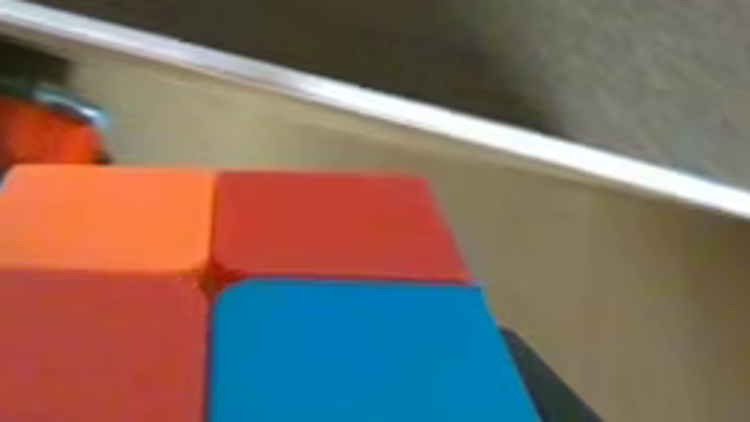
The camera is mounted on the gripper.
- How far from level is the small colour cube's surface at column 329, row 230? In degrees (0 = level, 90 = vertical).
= 65 deg
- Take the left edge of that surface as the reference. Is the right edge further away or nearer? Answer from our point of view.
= further away
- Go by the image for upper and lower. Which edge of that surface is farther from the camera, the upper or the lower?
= upper
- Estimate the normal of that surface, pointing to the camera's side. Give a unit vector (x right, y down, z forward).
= [0.11, -0.86, -0.50]
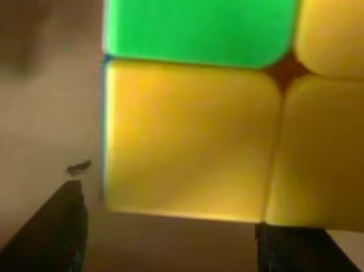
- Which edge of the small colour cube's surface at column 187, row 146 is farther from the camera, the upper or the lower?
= lower
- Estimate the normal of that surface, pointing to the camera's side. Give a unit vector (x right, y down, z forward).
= [-0.03, 0.49, -0.87]
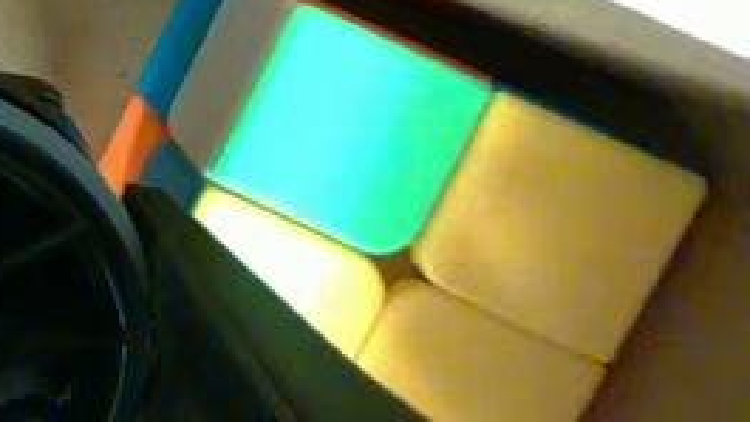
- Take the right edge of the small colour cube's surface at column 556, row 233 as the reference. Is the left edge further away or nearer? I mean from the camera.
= nearer
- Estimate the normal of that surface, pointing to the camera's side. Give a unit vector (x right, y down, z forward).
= [0.33, 0.30, -0.89]
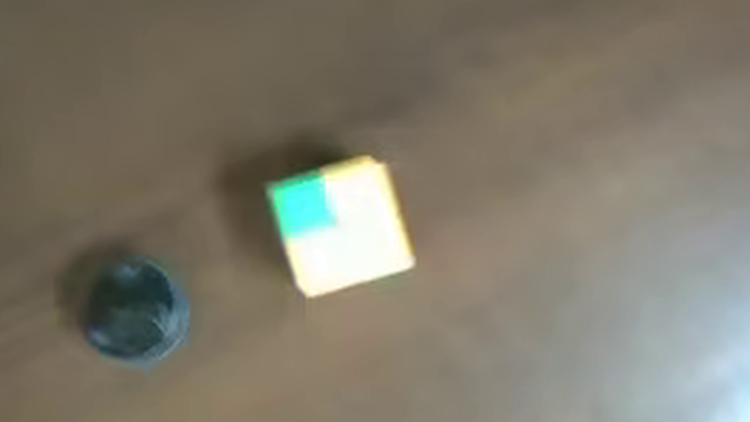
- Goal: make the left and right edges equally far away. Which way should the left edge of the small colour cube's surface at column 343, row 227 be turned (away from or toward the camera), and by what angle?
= turn it toward the camera by 1 deg
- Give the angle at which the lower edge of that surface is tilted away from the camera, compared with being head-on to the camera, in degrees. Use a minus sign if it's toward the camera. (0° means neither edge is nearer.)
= 0
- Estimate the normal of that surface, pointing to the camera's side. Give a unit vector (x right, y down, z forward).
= [0.01, -0.01, -1.00]
